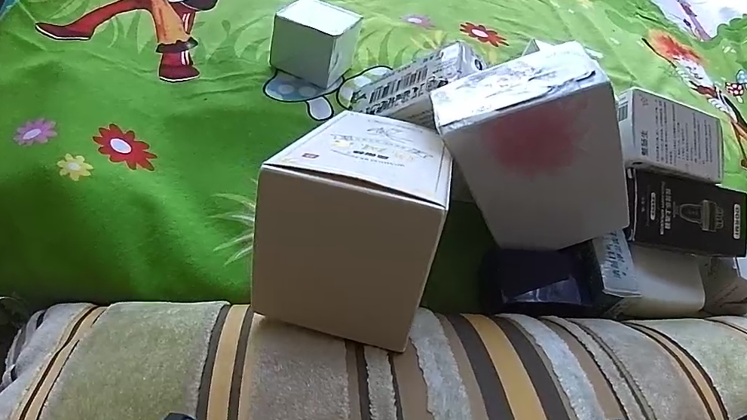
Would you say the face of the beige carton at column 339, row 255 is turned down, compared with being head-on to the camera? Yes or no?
yes
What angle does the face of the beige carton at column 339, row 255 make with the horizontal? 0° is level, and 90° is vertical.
63 degrees
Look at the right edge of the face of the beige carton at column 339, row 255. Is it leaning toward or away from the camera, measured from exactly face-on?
toward the camera
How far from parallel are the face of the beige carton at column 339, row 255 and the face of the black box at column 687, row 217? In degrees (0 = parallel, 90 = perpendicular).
29 degrees
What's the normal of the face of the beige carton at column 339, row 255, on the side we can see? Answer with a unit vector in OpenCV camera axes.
[-0.20, 0.37, -0.91]
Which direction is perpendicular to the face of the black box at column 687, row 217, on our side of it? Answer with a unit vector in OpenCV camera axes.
[-0.08, -0.10, -0.99]
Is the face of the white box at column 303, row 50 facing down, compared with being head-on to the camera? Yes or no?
yes
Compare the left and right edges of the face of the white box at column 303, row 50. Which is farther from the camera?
the left edge
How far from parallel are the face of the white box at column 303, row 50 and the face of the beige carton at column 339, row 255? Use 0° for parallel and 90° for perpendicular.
27 degrees
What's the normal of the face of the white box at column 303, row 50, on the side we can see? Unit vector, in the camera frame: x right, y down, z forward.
[-0.44, 0.65, -0.62]
